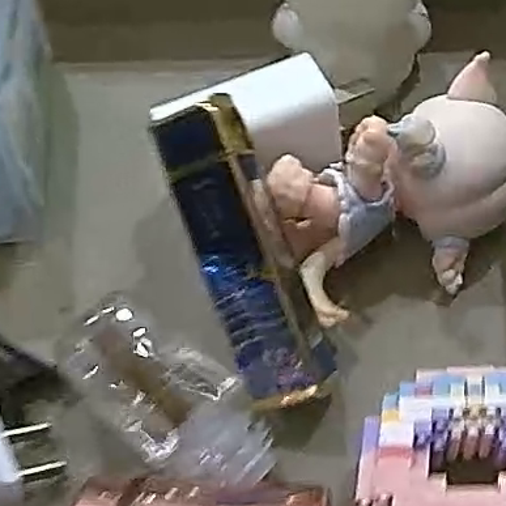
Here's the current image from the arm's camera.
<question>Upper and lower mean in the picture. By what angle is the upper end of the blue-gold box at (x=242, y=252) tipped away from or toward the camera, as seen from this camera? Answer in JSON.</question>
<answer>{"direction": "toward", "degrees": 4}</answer>
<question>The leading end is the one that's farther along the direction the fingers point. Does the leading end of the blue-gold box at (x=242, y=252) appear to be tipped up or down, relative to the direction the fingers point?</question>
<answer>Up</answer>
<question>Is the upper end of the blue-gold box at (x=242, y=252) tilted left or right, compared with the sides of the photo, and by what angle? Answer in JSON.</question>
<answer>{"direction": "left", "degrees": 20}</answer>
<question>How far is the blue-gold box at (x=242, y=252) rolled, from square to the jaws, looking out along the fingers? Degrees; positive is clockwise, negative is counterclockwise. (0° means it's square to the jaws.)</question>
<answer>-22</answer>
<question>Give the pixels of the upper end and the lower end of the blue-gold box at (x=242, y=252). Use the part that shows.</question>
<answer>(x=187, y=96) and (x=298, y=407)</answer>
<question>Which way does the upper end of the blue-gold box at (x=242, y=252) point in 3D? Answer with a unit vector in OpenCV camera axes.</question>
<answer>[-0.33, -0.94, -0.06]</answer>
